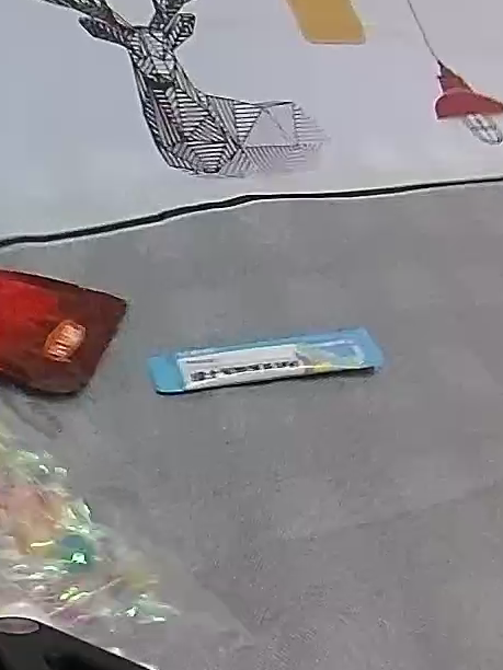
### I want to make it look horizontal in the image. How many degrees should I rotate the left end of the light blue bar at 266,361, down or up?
turn it 7° up

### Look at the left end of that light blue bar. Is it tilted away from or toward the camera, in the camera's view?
toward the camera

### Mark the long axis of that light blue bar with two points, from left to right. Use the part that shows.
149,376 and 381,346

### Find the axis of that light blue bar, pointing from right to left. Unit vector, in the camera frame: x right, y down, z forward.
[-0.92, 0.11, -0.38]

